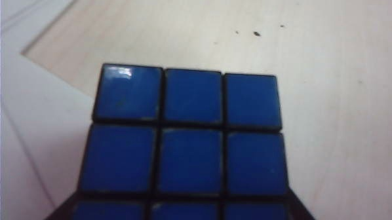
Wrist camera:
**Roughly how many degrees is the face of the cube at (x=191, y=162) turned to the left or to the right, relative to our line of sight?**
to the right by 5 deg

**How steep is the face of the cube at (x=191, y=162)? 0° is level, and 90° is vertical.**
13 deg

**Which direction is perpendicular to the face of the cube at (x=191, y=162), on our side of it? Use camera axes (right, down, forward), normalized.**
(0.10, -0.25, -0.96)

